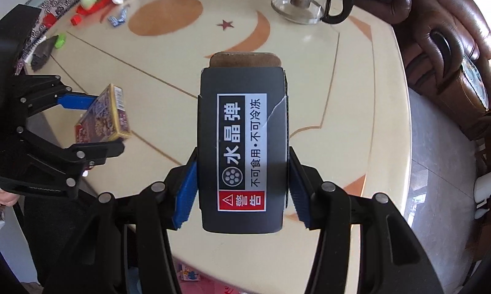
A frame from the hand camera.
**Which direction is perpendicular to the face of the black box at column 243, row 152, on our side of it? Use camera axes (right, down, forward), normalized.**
[-0.01, 0.09, -1.00]

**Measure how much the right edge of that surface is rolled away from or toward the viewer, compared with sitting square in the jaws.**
Toward by 2°

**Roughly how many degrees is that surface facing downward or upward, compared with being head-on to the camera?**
Down by 7°

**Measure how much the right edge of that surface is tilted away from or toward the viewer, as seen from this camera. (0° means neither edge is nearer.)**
Toward by 1°

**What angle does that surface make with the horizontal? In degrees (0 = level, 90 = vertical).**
23°

